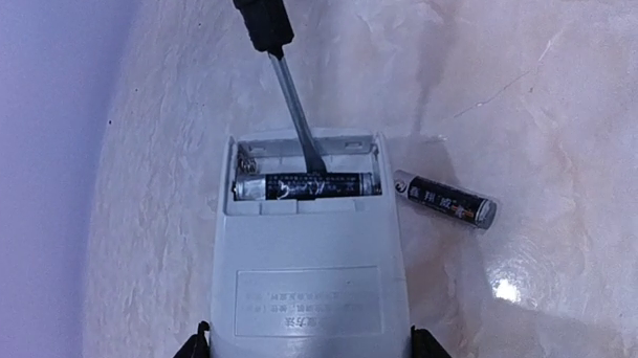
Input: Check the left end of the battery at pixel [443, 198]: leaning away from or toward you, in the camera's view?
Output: away from me
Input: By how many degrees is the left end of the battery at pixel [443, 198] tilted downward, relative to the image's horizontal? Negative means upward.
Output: -22
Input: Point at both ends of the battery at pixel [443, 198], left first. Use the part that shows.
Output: [393, 178] and [493, 218]
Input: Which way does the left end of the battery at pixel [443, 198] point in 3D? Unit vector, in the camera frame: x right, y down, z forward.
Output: x=-0.68, y=-0.31, z=0.66
